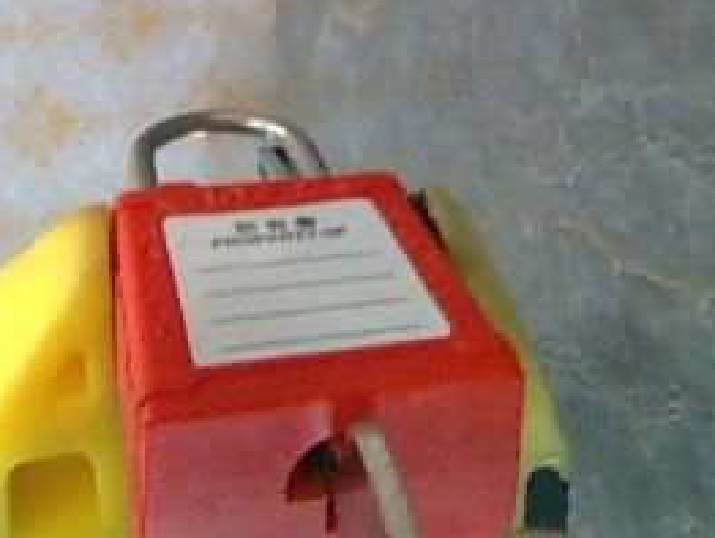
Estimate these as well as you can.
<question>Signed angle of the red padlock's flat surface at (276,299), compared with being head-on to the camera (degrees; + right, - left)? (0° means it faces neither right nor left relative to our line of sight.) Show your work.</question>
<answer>Normal (right, down, forward): [0.06, -0.84, -0.53]
Result: 4</answer>
